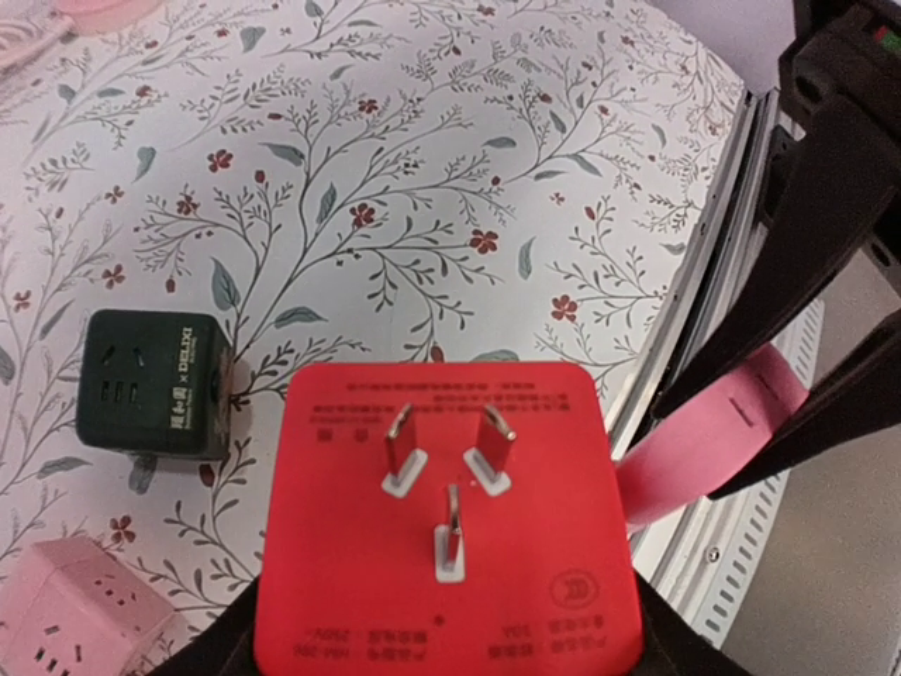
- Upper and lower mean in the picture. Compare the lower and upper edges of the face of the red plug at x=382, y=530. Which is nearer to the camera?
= the lower edge
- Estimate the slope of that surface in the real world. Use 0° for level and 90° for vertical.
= 26 degrees
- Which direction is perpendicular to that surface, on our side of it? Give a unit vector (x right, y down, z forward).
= x=0.05, y=-0.65, z=-0.76
